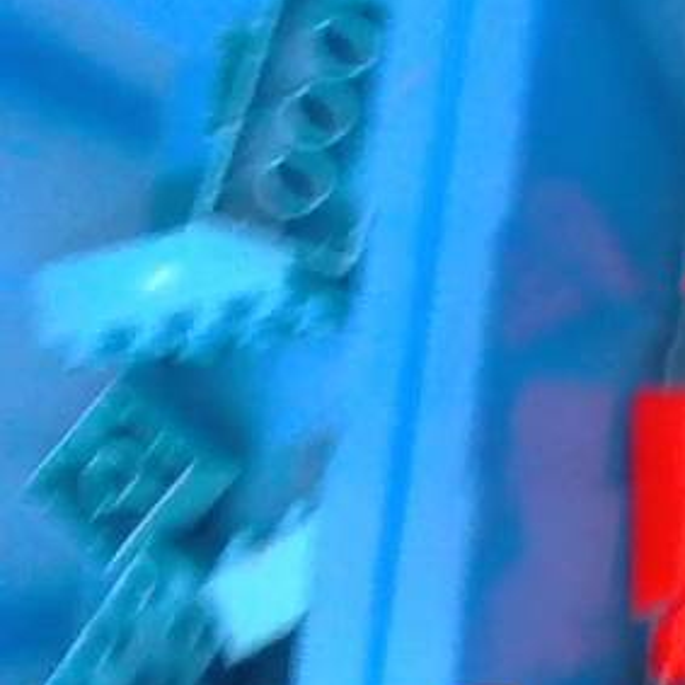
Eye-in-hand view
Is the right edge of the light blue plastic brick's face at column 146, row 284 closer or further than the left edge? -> Closer
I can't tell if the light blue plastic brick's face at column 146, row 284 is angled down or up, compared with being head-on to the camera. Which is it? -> Up
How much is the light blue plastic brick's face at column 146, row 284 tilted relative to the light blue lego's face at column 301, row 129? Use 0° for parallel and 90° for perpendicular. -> 36 deg
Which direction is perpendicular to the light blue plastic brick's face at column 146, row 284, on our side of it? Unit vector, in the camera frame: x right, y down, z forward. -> (-0.50, -0.11, -0.86)
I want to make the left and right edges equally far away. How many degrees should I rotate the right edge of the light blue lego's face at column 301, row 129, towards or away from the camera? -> Turn it towards the camera by 3 deg
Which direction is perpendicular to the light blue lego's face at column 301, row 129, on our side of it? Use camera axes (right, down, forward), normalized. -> (0.08, 0.01, -1.00)
